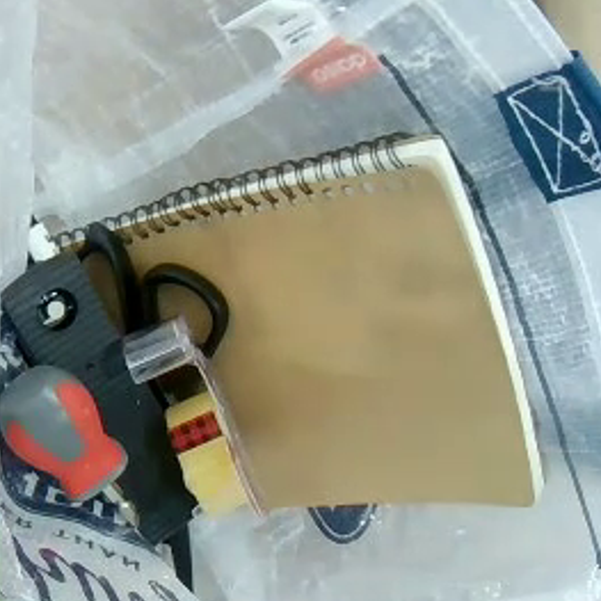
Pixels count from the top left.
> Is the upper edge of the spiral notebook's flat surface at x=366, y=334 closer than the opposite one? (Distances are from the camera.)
yes
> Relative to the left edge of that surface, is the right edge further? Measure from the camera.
no
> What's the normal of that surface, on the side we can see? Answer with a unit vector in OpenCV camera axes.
[-0.42, 0.50, -0.76]
